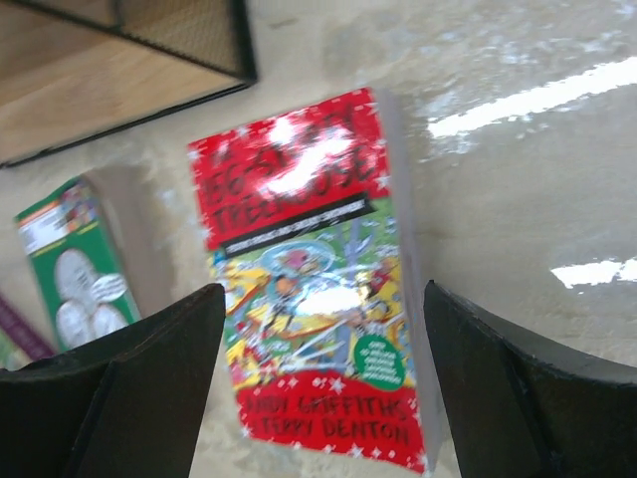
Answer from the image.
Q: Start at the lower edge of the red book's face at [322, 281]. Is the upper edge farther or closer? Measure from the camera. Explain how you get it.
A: Normal (right, down, forward): x=-0.49, y=0.17, z=-0.85
Result: Closer.
